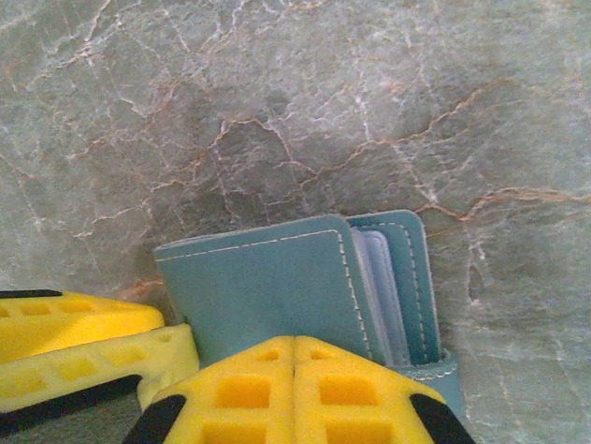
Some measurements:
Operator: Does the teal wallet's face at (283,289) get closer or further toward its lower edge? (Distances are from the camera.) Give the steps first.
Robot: Normal (right, down, forward): (-0.40, 0.16, -0.90)
Result: further
